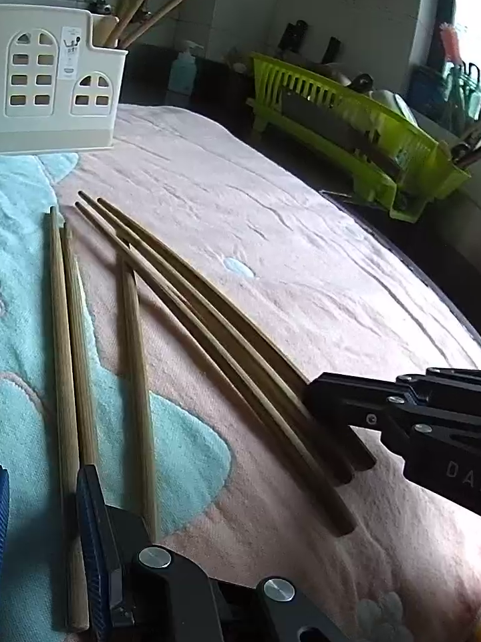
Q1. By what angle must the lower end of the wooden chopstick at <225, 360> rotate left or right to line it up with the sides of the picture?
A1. turn it left by 40°

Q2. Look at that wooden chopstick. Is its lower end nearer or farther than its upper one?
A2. nearer

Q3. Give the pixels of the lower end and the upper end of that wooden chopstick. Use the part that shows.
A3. <349, 533> and <76, 203>

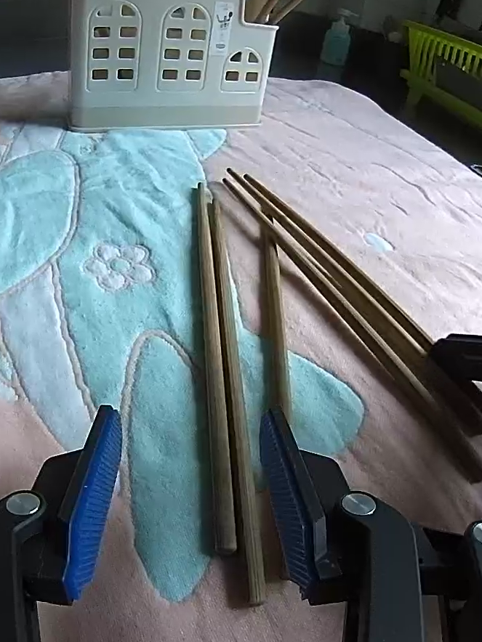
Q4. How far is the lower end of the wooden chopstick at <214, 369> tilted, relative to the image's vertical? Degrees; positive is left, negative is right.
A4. -4

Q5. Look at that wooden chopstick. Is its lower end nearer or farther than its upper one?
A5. nearer

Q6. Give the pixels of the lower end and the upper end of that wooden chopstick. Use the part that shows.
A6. <226, 555> and <200, 182>

